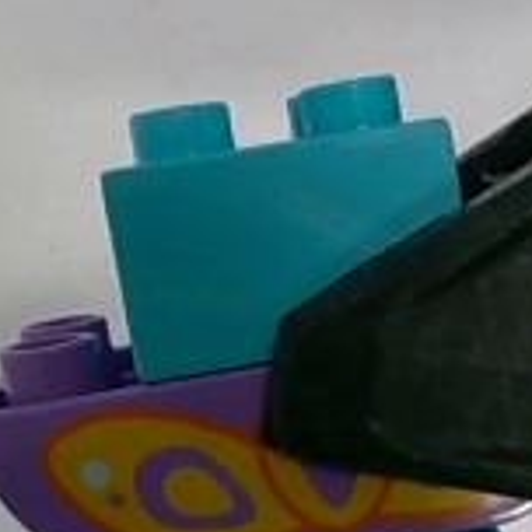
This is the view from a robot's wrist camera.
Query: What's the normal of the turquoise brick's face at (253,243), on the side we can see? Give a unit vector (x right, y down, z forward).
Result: (0.01, 0.08, -1.00)
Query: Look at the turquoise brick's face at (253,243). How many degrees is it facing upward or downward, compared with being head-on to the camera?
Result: 4 degrees downward
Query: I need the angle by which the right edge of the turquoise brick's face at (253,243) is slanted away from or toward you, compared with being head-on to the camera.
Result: 0 degrees
